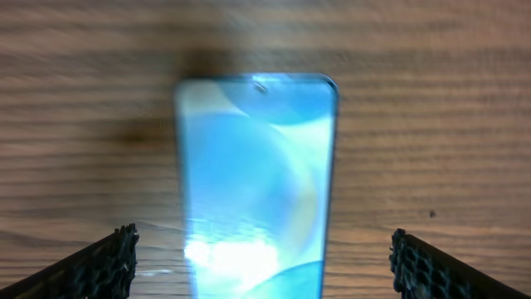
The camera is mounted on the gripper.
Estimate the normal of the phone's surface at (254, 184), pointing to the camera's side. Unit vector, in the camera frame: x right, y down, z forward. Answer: [0.16, 0.27, -0.95]
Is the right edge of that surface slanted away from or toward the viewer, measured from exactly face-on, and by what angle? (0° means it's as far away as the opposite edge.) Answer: away from the viewer by 8 deg
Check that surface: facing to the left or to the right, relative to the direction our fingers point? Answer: to the right
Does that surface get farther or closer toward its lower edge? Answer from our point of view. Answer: farther
